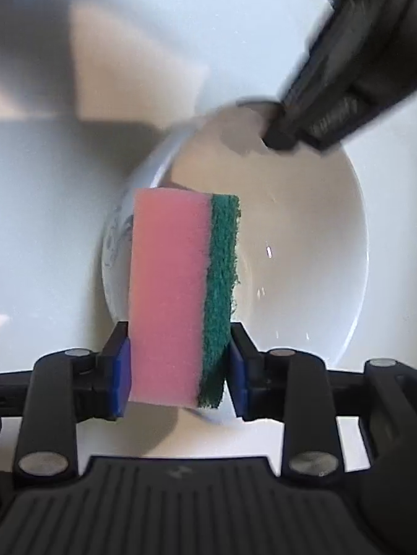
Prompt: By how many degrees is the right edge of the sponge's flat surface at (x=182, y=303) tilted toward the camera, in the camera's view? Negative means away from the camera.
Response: 3

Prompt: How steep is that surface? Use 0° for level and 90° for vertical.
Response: 38 deg

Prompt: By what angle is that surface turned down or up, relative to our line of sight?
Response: 8 deg down

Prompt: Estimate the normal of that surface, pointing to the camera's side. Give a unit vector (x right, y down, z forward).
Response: x=0.00, y=0.08, z=-1.00

